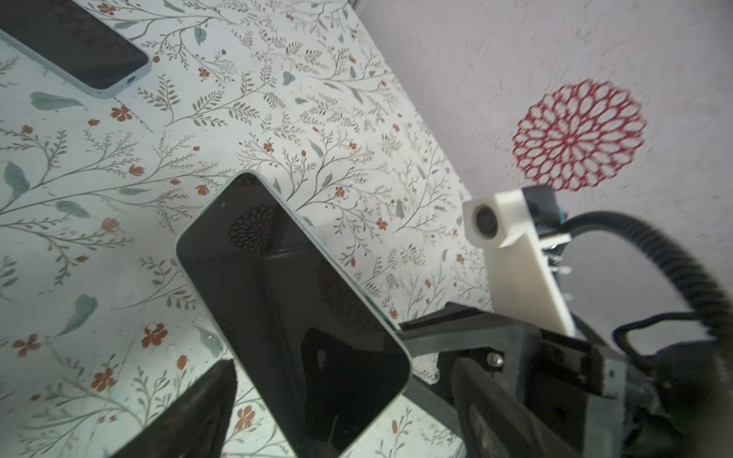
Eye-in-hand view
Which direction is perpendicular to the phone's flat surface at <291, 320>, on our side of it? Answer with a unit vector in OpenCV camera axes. (-0.18, -0.14, -0.97)
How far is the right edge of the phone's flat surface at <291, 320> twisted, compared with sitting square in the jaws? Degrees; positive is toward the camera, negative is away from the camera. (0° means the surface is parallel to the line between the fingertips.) 16
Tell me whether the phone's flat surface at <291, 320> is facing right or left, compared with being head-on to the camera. left
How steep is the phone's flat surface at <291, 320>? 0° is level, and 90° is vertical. 47°
